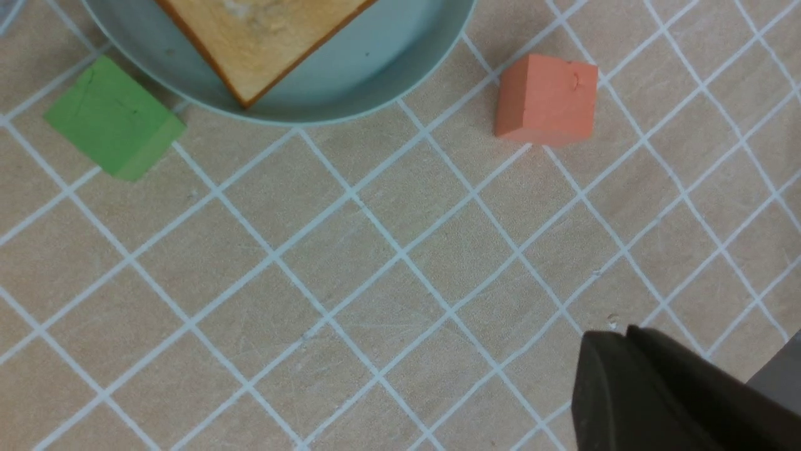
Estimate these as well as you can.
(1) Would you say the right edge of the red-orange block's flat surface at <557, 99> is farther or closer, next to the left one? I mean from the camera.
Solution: Farther.
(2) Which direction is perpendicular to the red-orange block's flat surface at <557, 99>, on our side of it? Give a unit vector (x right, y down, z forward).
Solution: x=0.21, y=0.02, z=-0.98
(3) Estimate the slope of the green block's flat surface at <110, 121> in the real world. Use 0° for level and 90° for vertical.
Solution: 1 degree.
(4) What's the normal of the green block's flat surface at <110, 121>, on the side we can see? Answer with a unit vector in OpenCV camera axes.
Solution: x=0.20, y=0.01, z=-0.98
